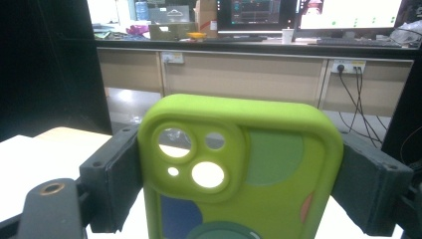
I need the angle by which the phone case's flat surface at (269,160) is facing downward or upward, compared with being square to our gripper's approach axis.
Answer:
Down by 1°.
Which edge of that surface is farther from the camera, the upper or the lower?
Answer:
Lower.
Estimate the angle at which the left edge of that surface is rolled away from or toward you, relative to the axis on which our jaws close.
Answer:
Away by 5°.
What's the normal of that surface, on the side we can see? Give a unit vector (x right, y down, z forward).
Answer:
[-0.08, 0.32, -0.95]
